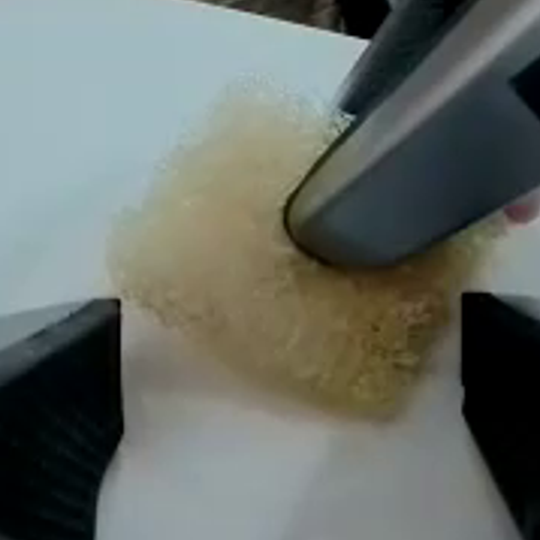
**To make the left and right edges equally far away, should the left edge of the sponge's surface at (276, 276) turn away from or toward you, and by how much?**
Turn it away from me by 6 degrees

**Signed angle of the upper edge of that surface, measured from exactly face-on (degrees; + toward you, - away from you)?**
20

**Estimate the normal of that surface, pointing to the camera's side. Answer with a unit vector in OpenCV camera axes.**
[0.09, 0.32, -0.94]

